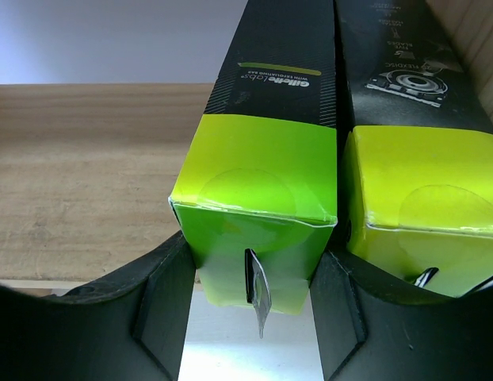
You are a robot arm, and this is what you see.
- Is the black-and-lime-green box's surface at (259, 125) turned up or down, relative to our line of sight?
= up
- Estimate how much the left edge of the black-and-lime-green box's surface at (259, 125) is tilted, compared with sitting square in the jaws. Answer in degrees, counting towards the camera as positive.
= -1
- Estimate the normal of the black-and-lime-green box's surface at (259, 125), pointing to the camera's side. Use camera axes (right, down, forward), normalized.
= [-0.02, -0.61, -0.79]
